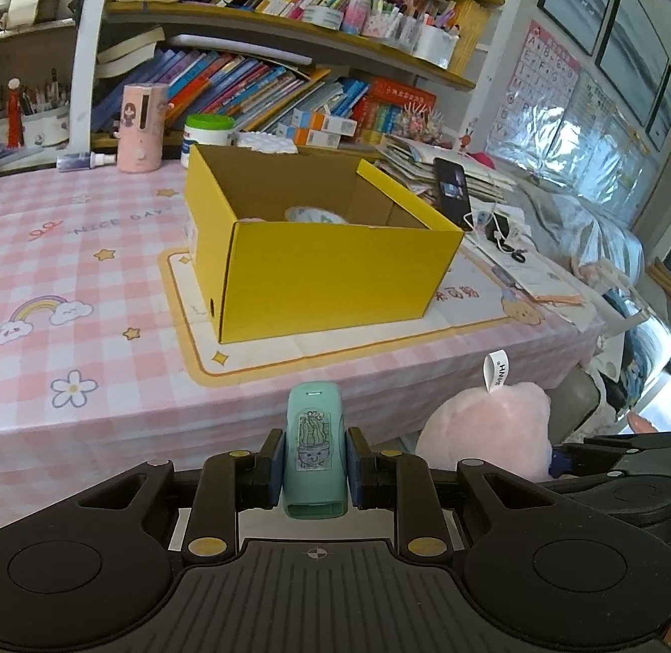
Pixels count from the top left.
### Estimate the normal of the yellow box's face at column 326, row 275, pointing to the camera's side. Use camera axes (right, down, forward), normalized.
x=0.44, y=0.67, z=-0.60

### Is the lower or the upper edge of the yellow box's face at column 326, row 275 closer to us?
Upper.

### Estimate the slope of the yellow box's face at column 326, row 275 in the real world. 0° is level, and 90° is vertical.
89 degrees.

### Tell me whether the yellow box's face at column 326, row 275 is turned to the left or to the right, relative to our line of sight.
Right.

